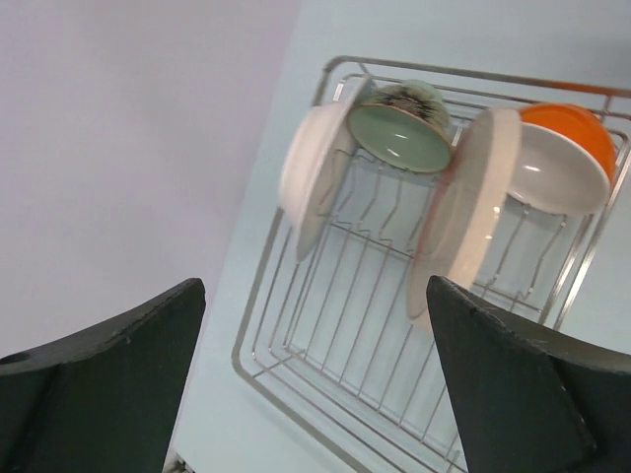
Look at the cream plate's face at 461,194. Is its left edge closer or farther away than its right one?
farther away
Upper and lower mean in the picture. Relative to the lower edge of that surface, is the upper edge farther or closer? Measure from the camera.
farther
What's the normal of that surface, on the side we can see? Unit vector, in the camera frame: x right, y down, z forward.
x=-0.95, y=-0.31, z=0.09
